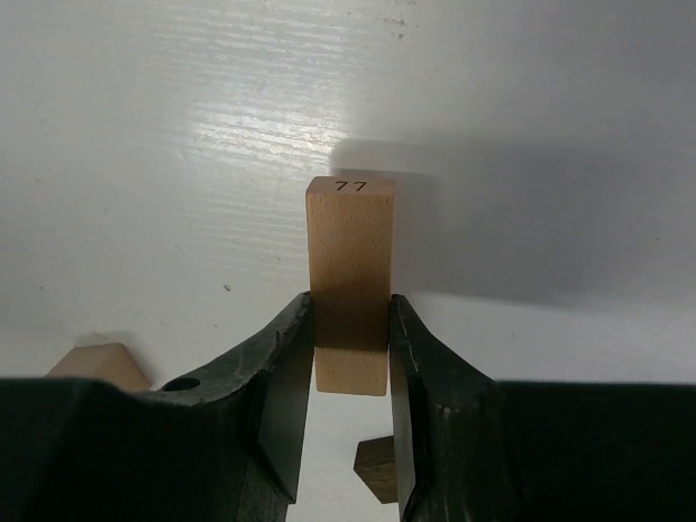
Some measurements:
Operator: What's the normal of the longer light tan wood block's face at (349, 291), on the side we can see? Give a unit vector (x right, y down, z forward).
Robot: (-0.10, 0.49, -0.87)
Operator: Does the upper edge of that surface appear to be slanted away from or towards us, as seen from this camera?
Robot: Towards
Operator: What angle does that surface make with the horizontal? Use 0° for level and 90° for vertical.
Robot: 7°
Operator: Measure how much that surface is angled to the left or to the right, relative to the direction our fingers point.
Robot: Left by 3°
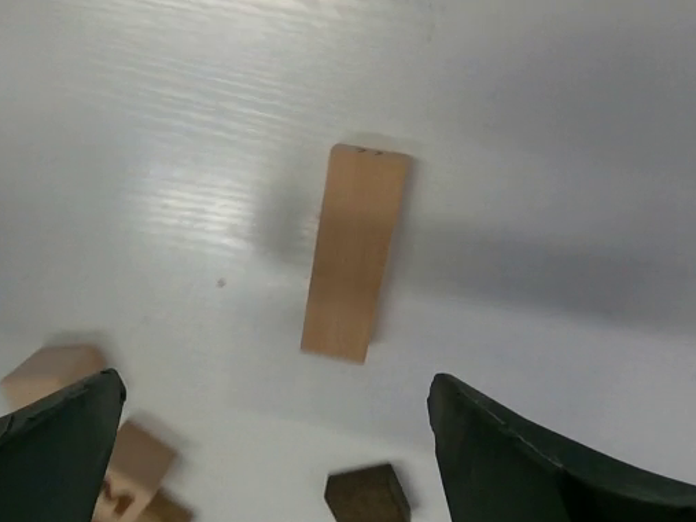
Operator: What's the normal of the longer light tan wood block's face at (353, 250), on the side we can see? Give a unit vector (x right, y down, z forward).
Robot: (-0.08, 0.33, -0.94)
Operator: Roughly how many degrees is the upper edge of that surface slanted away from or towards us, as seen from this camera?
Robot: Towards by 18°
